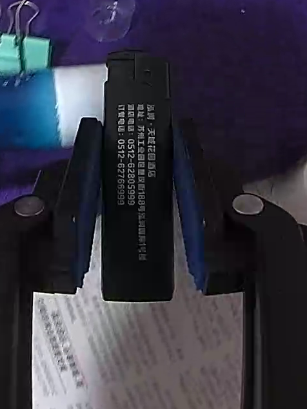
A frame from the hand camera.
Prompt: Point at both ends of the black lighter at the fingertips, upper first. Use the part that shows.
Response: column 139, row 51 and column 136, row 302

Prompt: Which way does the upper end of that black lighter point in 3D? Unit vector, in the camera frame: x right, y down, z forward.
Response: x=0.00, y=-1.00, z=0.03

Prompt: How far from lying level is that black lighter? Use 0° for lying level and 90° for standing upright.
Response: 5 degrees

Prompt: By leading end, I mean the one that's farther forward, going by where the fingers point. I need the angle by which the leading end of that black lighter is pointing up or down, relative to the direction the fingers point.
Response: 48 degrees up

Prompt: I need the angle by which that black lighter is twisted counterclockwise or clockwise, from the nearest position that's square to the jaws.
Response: 1 degree clockwise

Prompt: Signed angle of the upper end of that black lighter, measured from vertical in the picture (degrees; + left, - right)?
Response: -1

